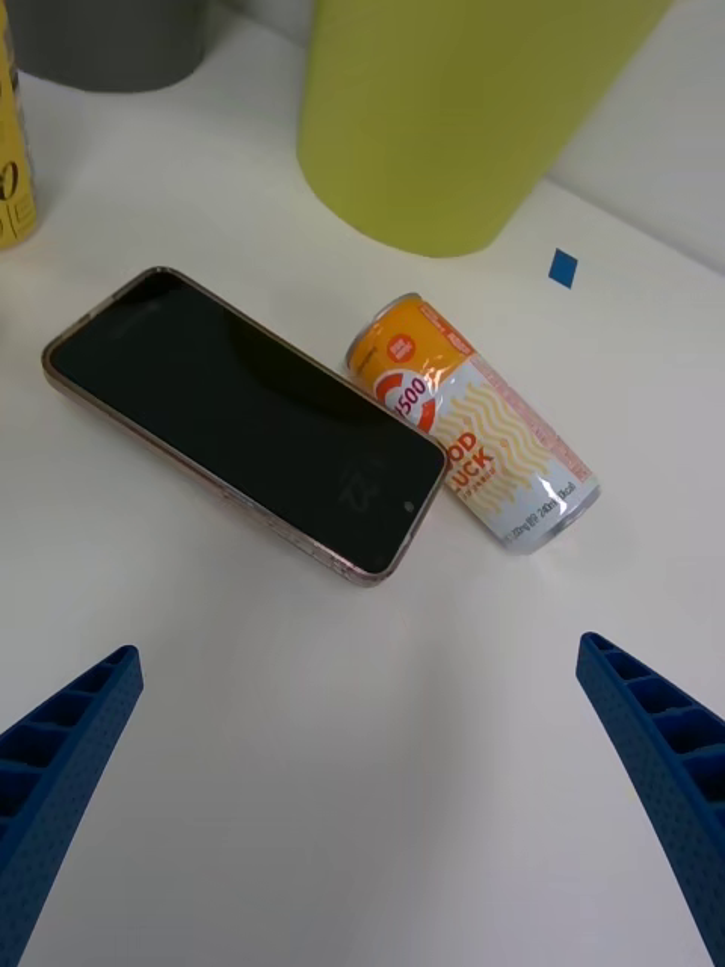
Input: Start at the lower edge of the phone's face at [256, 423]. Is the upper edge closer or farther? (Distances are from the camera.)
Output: farther
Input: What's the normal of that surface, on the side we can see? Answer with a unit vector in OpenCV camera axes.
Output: x=0.32, y=-0.45, z=-0.83
